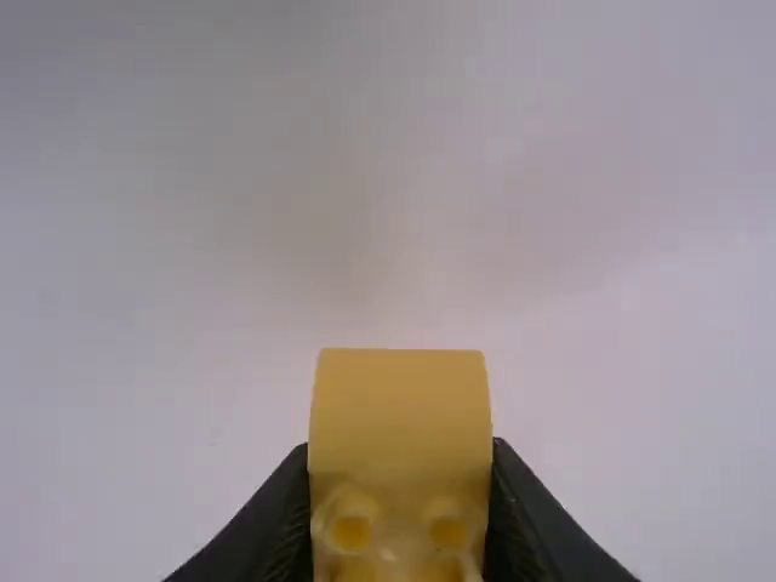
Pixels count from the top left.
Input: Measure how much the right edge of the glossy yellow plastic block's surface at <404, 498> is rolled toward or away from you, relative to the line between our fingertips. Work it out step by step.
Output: Normal (right, down, forward): [0.00, -0.03, -1.00]
Line between the fingertips: [1.00, -0.01, -0.03]
Result: Away by 1°.
